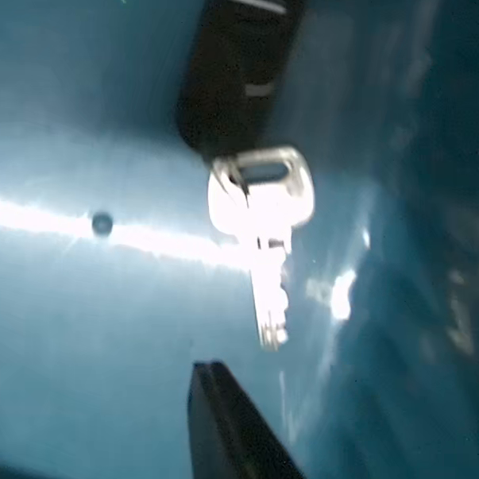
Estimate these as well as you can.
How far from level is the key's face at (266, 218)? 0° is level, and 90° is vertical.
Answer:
6 degrees
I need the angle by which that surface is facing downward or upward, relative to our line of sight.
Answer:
downward by 31 degrees
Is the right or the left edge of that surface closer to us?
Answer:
the left edge
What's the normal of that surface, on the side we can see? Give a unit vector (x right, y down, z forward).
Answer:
(0.11, 0.53, -0.84)
